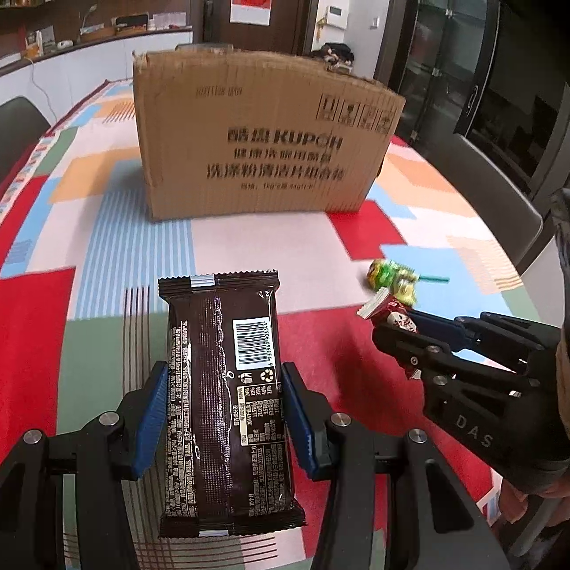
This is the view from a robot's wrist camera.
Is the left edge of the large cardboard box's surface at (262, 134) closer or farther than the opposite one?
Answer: Closer
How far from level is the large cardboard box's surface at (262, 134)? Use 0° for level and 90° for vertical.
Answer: 88 degrees
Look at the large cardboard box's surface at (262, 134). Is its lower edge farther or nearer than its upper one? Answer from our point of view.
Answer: Farther
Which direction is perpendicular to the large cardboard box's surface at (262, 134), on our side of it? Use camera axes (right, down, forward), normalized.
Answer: [0.29, 0.81, -0.50]
